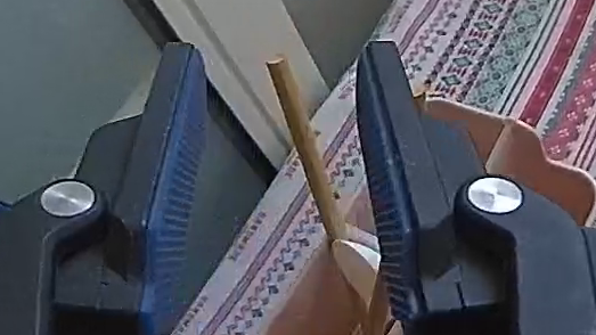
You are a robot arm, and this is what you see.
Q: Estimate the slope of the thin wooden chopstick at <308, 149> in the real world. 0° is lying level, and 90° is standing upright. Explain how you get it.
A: Ends: upper <276, 58>; lower <340, 239>
Axis, lower to upper (right, down, forward): (-0.28, -0.79, -0.54)
Up: (-0.33, -0.46, -0.82)
Result: 65°.
